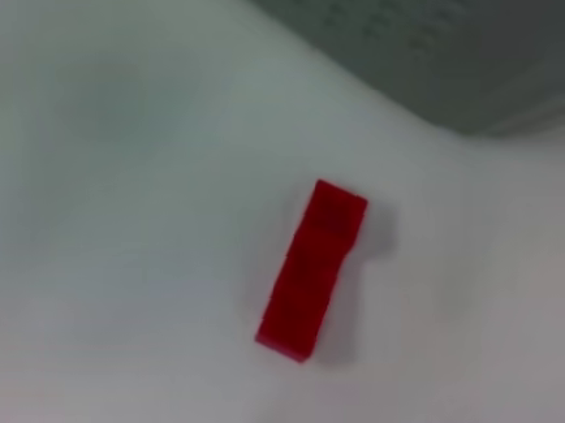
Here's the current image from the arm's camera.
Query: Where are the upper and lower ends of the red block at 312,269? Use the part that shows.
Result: 346,190 and 277,351
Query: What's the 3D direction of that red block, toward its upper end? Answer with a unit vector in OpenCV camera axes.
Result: [0.41, -0.89, 0.21]
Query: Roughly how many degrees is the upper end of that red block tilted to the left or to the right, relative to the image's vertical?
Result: right by 23°
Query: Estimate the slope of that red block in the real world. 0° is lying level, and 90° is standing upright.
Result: 5°
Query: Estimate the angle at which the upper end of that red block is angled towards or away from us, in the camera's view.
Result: away by 9°
